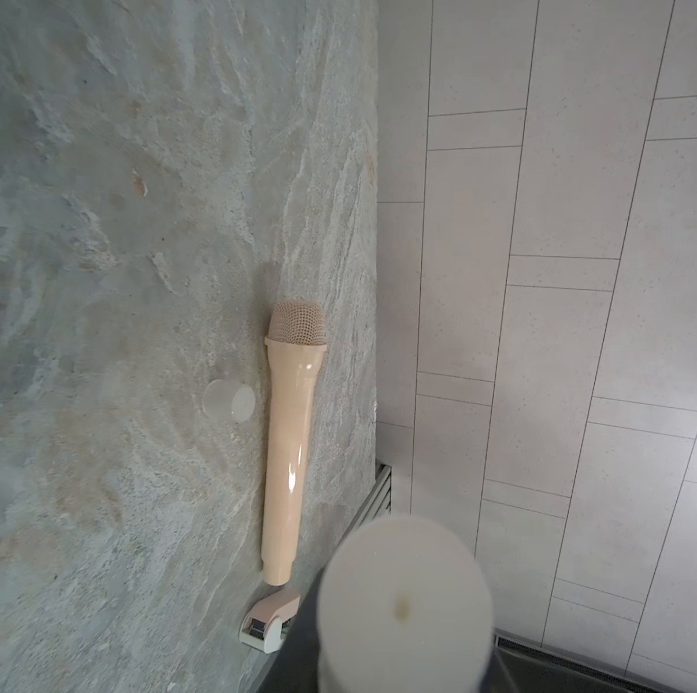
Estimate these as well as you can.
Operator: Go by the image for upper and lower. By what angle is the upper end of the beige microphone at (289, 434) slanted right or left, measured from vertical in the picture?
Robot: right by 5°
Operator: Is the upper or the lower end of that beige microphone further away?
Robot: the lower end
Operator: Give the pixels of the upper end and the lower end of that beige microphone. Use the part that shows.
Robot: (302, 300) and (274, 585)
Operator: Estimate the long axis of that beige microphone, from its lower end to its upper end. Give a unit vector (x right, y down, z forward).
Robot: [0.13, -0.97, -0.19]
